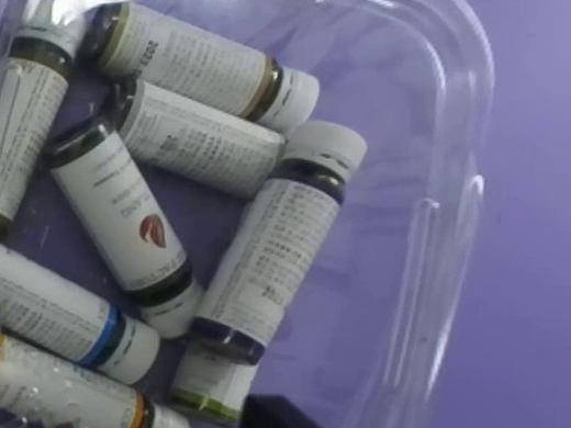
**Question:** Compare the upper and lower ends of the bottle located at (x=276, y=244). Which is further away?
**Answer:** Upper

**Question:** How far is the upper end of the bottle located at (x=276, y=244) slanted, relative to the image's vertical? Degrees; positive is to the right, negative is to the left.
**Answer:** 27

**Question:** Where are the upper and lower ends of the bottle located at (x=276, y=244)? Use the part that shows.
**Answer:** (x=337, y=124) and (x=219, y=354)

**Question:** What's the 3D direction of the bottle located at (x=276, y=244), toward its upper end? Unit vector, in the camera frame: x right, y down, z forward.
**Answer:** x=0.38, y=-0.86, z=0.35

